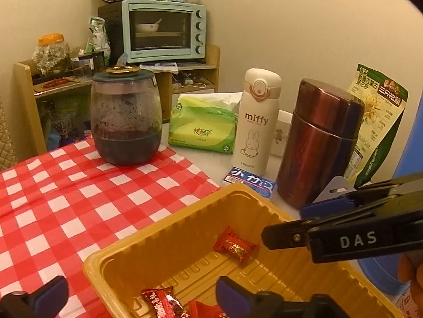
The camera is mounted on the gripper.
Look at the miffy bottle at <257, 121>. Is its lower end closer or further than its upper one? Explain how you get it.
Ends: lower <247, 172>; upper <265, 69>
Axis, upper to lower (right, down, forward): [-0.12, 0.86, 0.49]
Result: further
